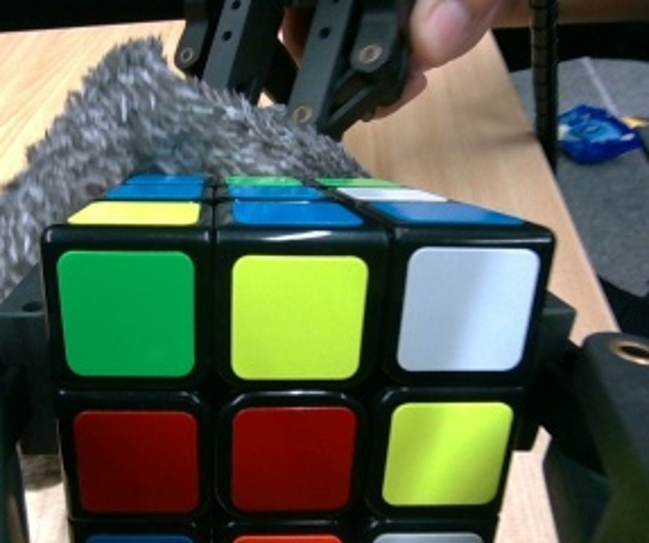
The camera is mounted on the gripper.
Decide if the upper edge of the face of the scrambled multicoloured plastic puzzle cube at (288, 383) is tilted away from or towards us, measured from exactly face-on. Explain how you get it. Normal (right, down, forward): [0.19, 0.30, -0.93]
Result: towards
